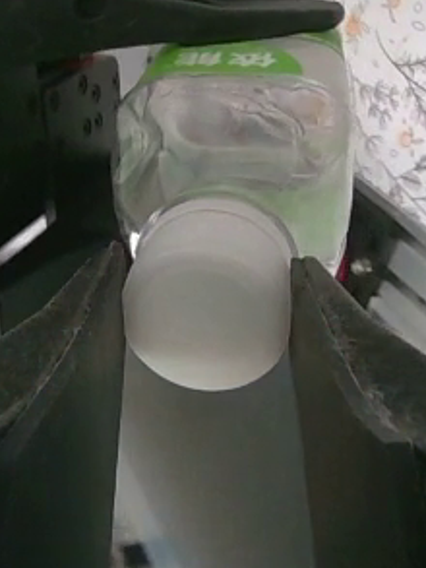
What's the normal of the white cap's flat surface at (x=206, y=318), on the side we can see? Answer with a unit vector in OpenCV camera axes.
(-0.04, 0.44, -0.90)
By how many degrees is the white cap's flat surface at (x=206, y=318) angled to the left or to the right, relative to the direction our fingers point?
2 deg left
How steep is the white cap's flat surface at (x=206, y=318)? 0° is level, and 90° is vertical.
60 deg
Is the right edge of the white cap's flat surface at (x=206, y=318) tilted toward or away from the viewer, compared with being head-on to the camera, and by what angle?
3 deg toward
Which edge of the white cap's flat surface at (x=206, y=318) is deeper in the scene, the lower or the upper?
lower
